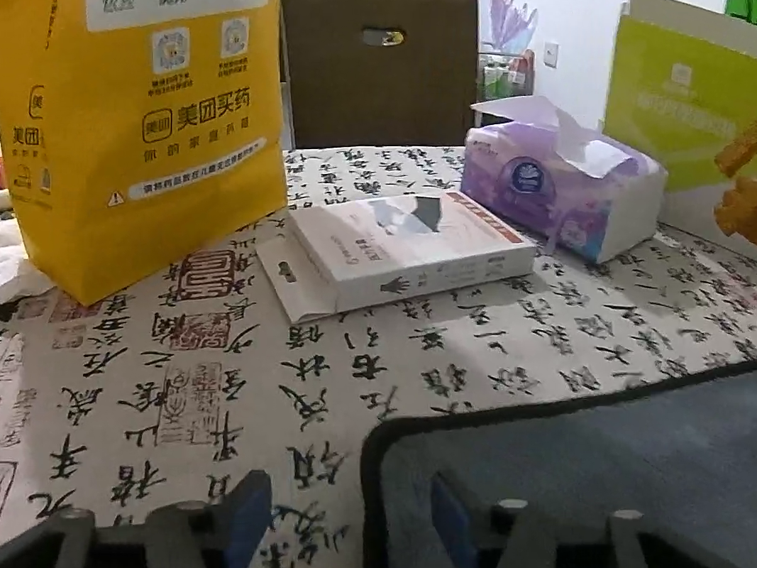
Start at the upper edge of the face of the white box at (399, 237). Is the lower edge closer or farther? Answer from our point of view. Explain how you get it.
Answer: Normal (right, down, forward): (0.04, -0.84, -0.54)
Result: Closer.
